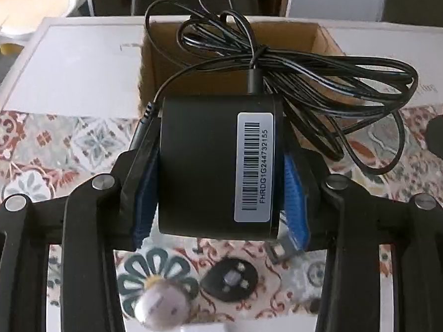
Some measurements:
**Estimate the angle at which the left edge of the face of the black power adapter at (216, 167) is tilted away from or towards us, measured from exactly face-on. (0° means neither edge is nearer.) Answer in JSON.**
{"direction": "away", "degrees": 7}

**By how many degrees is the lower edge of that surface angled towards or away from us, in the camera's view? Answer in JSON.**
{"direction": "away", "degrees": 5}

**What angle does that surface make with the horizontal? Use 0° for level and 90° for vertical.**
37°

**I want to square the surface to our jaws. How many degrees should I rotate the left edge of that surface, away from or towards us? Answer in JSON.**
{"turn": "towards", "degrees": 8}

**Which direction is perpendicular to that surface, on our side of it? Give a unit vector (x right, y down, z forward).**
x=-0.11, y=0.07, z=-0.99

